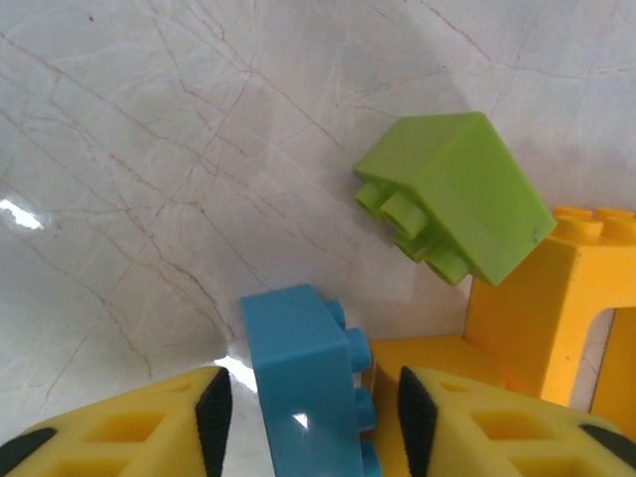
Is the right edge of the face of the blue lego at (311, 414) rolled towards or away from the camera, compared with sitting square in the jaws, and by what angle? 13 deg away
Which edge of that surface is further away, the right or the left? Right
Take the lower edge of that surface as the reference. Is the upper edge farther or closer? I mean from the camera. Closer
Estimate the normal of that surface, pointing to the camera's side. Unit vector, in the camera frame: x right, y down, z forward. (0.24, 0.26, -0.93)
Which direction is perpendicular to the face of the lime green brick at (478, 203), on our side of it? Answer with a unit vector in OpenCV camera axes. (0.25, 0.24, -0.94)
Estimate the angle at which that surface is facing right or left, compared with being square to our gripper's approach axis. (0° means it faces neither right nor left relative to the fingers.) 14 deg right
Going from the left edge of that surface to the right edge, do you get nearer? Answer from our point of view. No
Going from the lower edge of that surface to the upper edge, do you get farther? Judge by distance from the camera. No
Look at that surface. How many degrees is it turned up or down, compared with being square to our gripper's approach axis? 12 deg up
